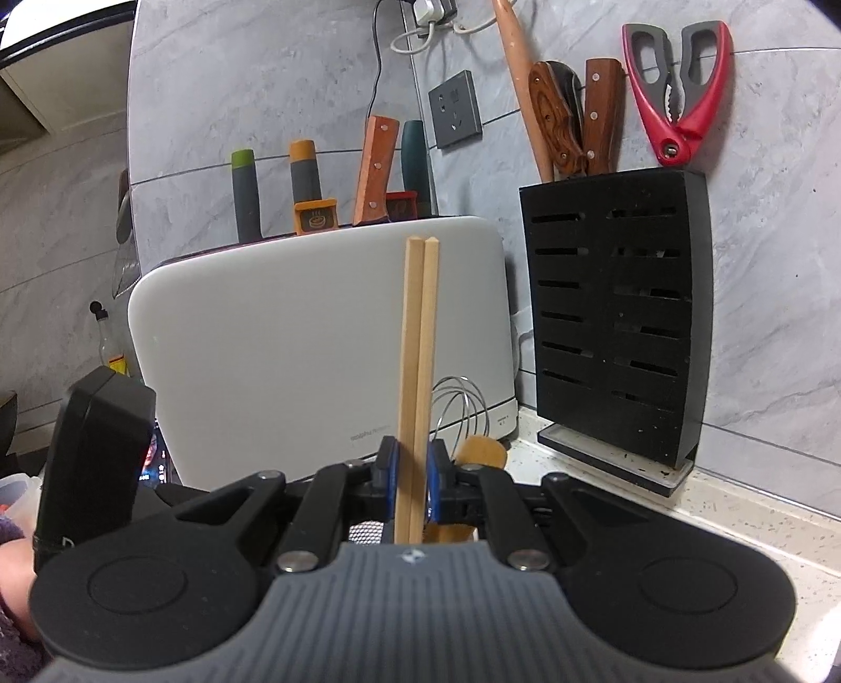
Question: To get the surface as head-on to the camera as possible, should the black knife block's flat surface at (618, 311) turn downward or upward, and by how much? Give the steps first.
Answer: Normal (right, down, forward): [-0.85, 0.23, -0.48]
Result: turn it 12° up

